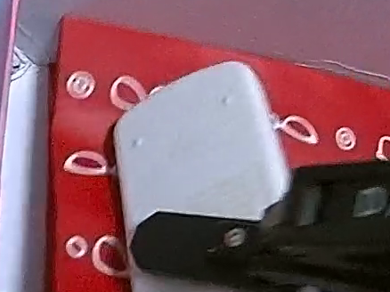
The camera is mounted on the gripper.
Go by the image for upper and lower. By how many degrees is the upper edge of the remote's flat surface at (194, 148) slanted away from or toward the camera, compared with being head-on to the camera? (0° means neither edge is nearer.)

away from the camera by 27°

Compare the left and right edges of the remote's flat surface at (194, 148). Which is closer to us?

the right edge

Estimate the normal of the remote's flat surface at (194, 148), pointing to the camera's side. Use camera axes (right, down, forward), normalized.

x=-0.43, y=-0.41, z=-0.80

